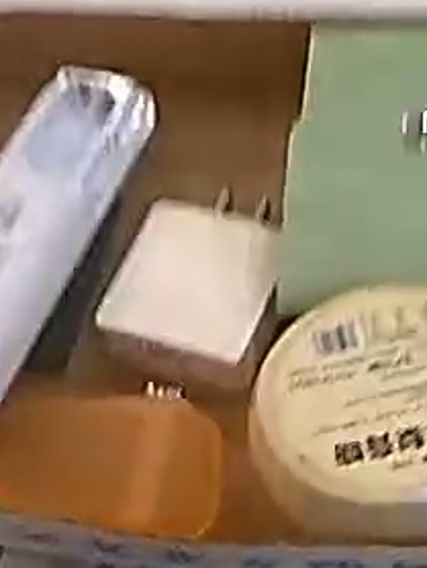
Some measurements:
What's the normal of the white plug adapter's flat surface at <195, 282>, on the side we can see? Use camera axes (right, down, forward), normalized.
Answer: (-0.16, -0.57, -0.81)
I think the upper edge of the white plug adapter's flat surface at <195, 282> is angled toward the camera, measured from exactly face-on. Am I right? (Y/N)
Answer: N
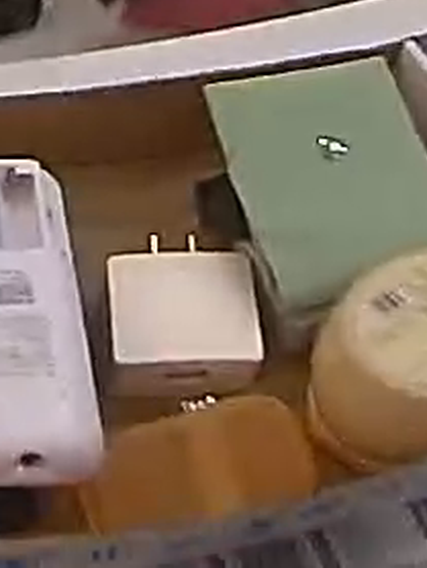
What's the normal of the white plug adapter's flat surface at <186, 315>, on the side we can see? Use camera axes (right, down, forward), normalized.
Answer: (0.12, -0.64, -0.76)
